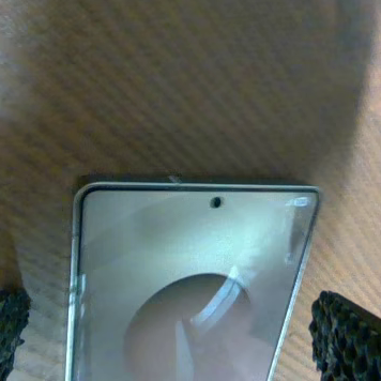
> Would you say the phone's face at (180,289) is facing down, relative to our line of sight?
Yes
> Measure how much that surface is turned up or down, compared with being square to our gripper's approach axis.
6° up
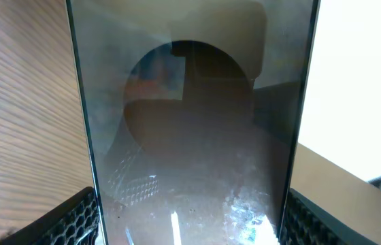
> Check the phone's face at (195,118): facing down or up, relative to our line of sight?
Down
